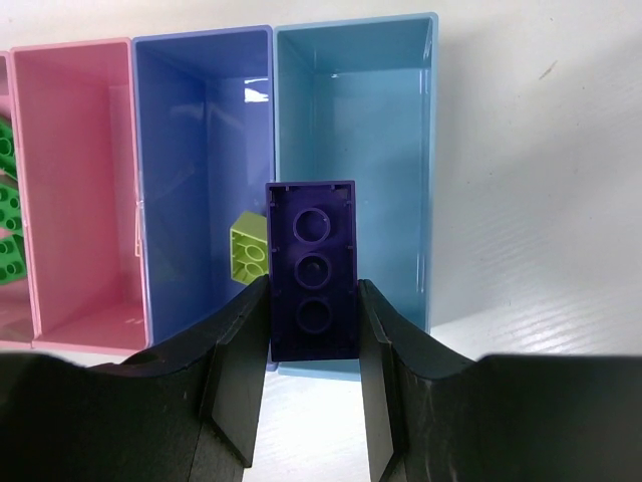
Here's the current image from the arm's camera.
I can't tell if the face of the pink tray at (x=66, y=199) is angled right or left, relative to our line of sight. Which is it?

right

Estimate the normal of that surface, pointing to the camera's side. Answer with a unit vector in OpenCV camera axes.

x=0.97, y=0.03, z=-0.24

